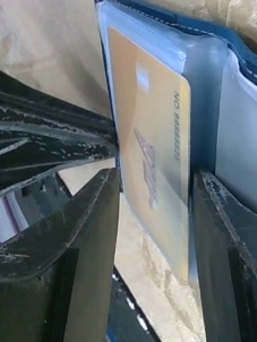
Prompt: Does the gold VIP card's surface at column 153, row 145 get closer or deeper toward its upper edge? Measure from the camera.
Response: Closer

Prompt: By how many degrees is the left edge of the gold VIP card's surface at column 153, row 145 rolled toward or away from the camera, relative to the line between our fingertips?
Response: Away by 58°

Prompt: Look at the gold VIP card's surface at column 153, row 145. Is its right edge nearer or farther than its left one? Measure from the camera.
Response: Nearer

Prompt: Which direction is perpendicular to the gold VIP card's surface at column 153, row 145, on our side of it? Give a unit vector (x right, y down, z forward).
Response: (-0.88, 0.33, -0.35)

